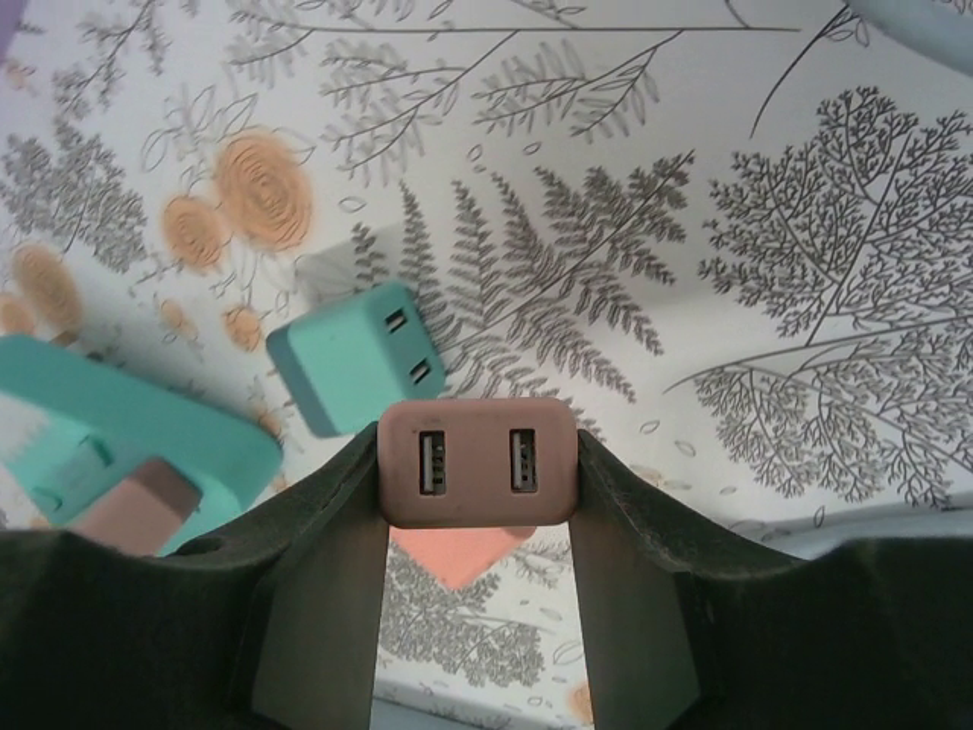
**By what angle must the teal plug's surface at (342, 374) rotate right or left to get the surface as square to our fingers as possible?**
turn it right by 22°

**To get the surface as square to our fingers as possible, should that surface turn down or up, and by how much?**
turn it down by 24°

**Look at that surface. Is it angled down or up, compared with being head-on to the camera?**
down

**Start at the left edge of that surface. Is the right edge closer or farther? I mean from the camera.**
closer

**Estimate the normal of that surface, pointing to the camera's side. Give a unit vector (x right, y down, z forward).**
(-0.35, 0.40, -0.85)

